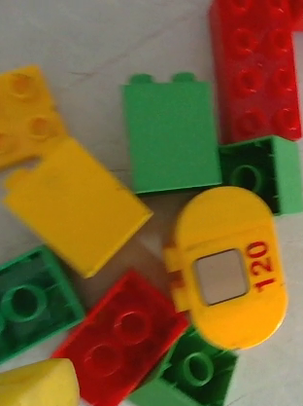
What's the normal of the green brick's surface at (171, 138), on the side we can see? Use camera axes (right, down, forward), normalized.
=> [0.05, -0.05, -1.00]
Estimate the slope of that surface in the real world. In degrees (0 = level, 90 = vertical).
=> 1 deg
